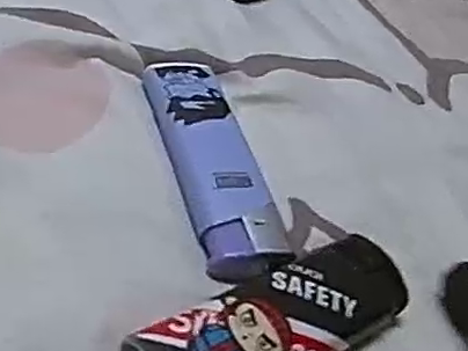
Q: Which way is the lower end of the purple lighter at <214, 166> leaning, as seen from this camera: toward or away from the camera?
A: toward
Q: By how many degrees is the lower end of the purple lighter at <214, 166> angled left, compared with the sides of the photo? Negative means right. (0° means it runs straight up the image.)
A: -20
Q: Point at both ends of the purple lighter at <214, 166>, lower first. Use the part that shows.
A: <252, 276> and <173, 57>
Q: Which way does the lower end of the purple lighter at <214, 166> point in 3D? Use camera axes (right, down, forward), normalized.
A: [0.26, 0.71, -0.65]
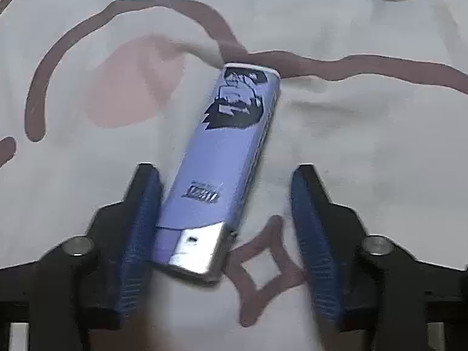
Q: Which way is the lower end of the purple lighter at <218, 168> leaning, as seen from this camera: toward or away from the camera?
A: toward
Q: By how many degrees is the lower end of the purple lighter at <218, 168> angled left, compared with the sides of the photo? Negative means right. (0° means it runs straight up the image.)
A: 21
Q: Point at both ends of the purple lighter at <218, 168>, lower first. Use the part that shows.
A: <178, 272> and <257, 64>
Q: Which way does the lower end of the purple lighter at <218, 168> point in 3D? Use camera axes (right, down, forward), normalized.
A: [-0.31, 0.89, -0.34]
